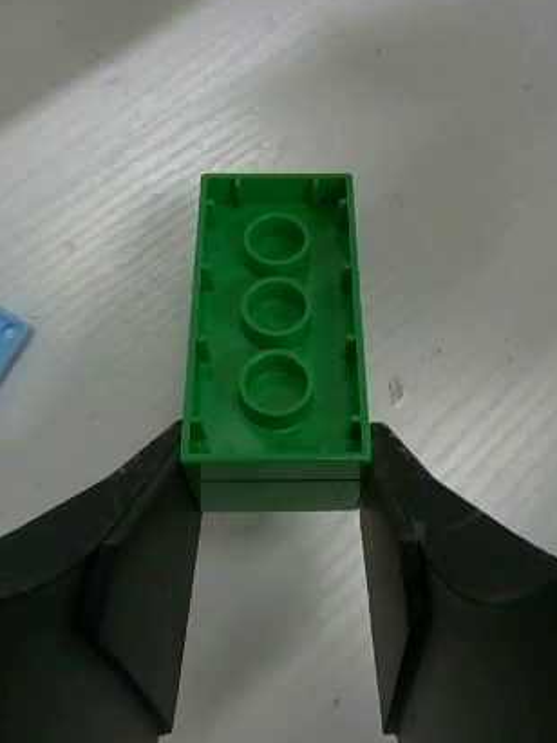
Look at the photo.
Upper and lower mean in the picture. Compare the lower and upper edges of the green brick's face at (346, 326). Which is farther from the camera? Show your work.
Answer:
Normal (right, down, forward): [-0.03, -0.43, -0.90]
Result: The upper edge.
